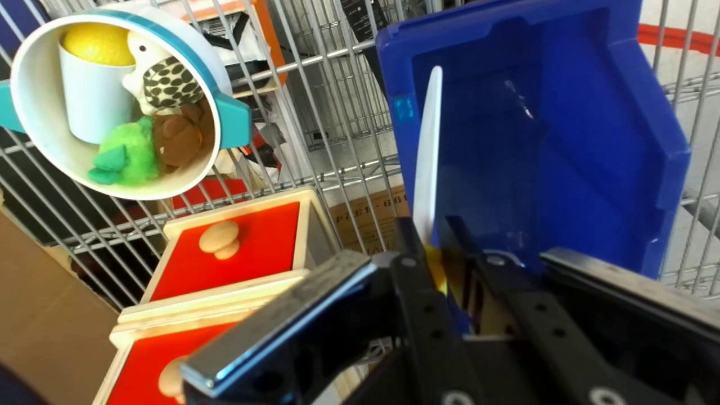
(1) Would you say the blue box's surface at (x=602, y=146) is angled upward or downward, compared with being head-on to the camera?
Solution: Down
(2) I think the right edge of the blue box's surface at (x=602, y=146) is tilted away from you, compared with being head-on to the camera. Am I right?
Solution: Nope
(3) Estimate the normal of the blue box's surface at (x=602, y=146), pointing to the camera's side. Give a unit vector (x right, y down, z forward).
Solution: (-0.96, 0.26, -0.04)
